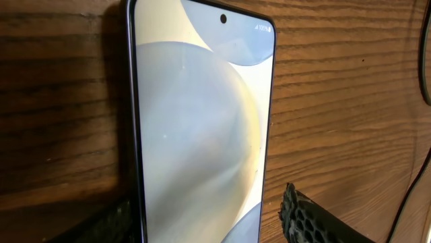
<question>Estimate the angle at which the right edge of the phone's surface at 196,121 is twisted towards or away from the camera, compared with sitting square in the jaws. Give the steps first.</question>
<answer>Normal (right, down, forward): (0.56, 0.20, -0.81)
Line between the fingertips: (1.00, 0.01, 0.00)
Result: Away from the camera by 34°.</answer>
